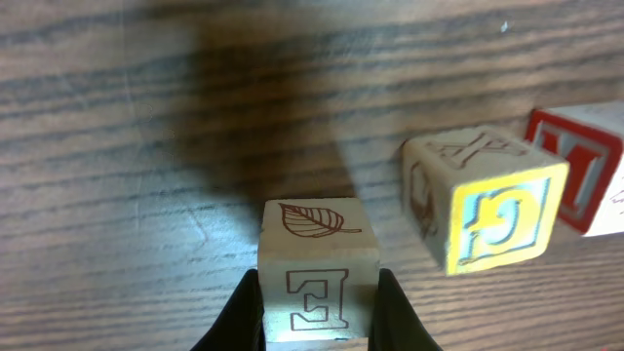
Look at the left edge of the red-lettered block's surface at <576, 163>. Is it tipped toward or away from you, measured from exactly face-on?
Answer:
away from me
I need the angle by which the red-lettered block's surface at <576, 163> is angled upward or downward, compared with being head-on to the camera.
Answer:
5 degrees downward
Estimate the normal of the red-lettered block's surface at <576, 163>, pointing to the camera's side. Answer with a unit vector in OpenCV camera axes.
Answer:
(-0.99, 0.08, -0.11)
